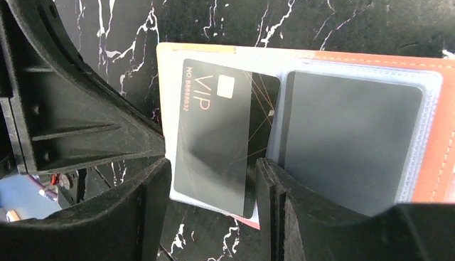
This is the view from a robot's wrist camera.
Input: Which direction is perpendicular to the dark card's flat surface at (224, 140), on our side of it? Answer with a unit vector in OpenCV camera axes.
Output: x=-0.58, y=0.24, z=-0.78
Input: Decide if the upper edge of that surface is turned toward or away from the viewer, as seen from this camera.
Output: toward the viewer
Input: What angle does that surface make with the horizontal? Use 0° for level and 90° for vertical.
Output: 2°
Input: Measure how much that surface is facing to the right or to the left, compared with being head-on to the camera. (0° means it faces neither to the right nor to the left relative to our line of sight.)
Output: 38° to the left
